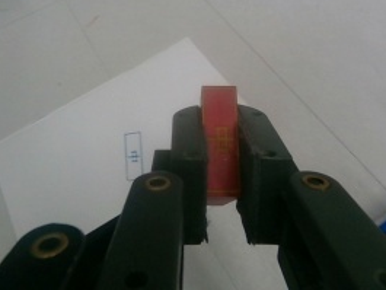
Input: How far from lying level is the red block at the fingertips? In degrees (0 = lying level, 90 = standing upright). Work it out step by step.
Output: Ends: upper (x=218, y=85); lower (x=226, y=204)
Axis, lower to upper (right, down, forward): [-0.02, -0.94, 0.34]
Up: [-0.09, -0.39, -0.91]
Result: 4°
